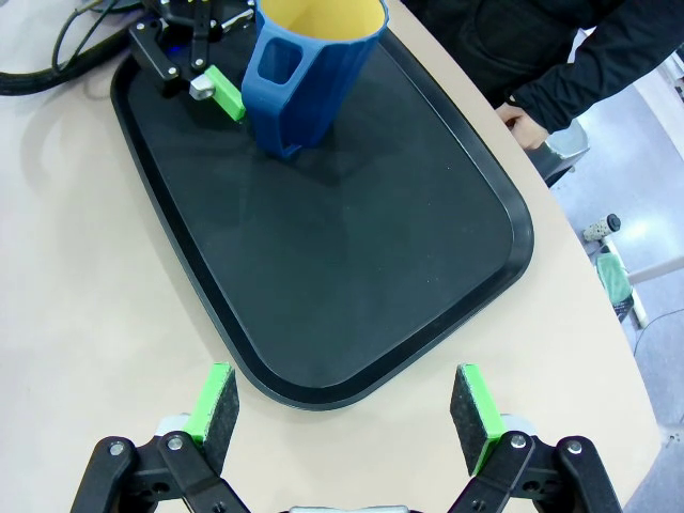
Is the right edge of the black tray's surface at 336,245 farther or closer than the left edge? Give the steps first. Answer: Normal (right, down, forward): [0.22, -0.30, -0.93]
Result: Farther
